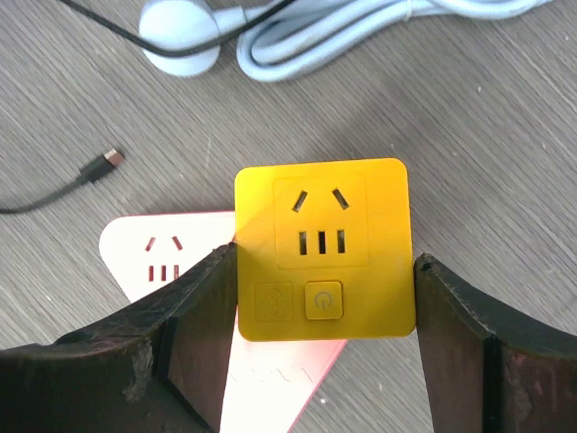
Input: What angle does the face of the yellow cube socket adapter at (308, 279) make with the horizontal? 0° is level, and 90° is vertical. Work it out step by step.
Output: Normal (right, down, forward): x=-0.16, y=-0.11, z=-0.98
Up: x=-0.18, y=0.10, z=-0.98
Result: 12 degrees
